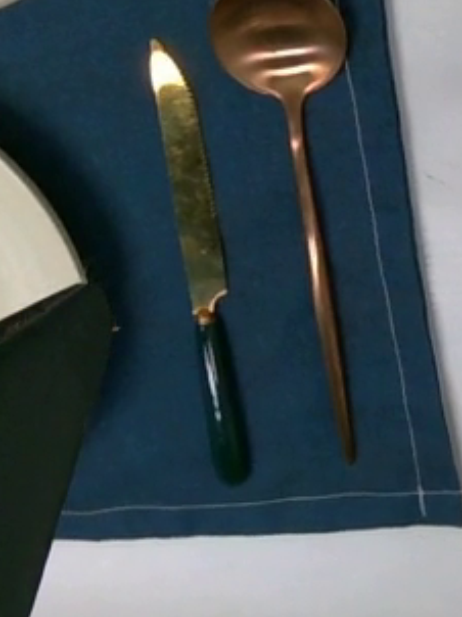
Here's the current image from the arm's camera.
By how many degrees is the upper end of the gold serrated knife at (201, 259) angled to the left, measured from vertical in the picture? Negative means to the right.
9
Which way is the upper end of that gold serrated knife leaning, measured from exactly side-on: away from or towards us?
Towards
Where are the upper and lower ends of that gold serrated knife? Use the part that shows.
(168, 40) and (236, 483)
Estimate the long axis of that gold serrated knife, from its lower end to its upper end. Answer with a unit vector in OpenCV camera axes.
(-0.14, -0.91, -0.39)
